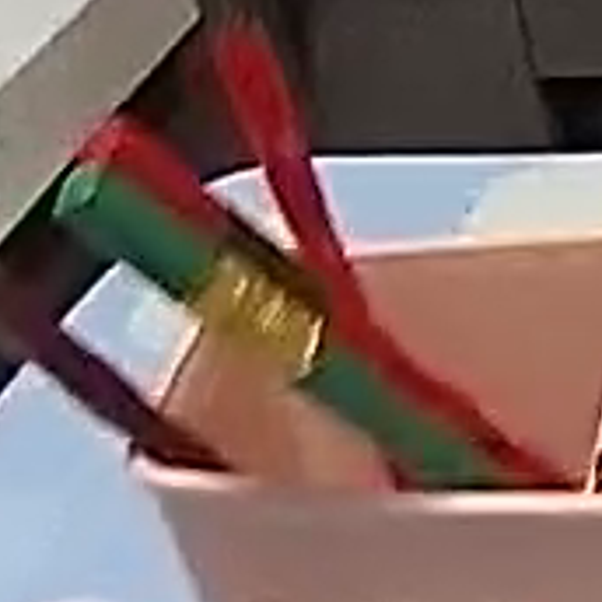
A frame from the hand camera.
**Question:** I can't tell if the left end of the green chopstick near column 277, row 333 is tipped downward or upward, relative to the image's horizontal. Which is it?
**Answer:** up

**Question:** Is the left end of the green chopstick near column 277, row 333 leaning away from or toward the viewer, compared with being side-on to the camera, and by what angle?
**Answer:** toward by 30°

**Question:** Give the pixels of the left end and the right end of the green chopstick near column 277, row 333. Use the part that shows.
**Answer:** column 63, row 172 and column 494, row 491

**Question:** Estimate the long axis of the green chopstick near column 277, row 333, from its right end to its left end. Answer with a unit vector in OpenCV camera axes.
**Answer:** [-0.70, -0.52, -0.49]

